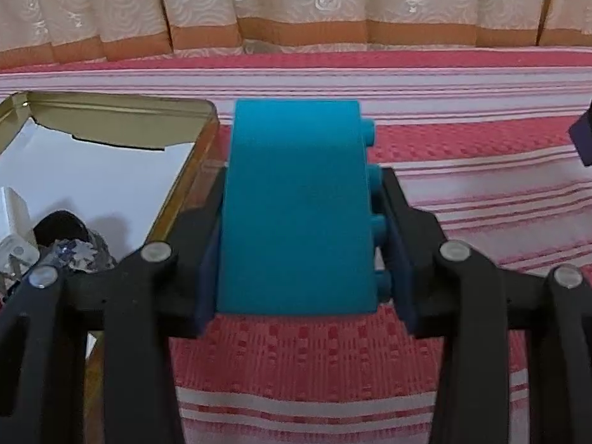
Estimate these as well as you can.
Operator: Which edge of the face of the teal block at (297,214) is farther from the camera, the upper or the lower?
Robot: Upper.
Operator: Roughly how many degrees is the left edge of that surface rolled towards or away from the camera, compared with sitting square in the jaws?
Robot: 1 degree away.
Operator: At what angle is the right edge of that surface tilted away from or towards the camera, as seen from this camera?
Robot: 1 degree towards.
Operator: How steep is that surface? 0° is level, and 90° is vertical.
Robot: 26 degrees.
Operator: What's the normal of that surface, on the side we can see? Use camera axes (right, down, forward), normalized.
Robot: [-0.02, -0.31, -0.95]
